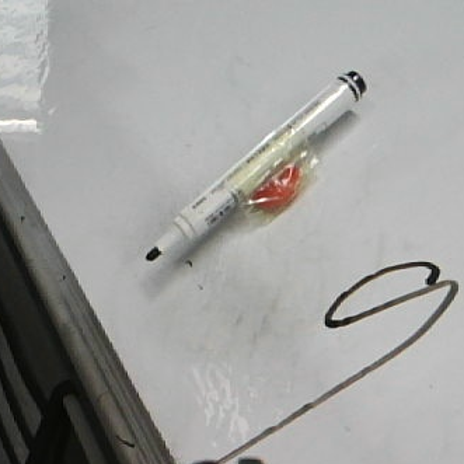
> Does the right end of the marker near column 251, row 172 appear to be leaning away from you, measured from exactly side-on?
yes
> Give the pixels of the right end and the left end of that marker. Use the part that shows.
column 361, row 76 and column 148, row 260
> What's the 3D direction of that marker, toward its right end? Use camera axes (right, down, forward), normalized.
[0.74, -0.64, 0.22]
